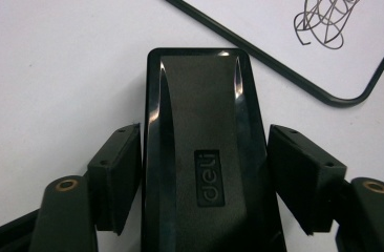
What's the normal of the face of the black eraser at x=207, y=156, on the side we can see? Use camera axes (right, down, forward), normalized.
[0.10, -0.39, -0.91]

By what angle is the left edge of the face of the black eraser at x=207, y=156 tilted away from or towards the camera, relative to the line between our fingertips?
Towards by 4 degrees

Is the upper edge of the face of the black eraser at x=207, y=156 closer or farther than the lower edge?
Farther

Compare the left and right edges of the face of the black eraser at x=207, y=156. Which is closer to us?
Left

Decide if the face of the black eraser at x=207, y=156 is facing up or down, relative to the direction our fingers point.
Up

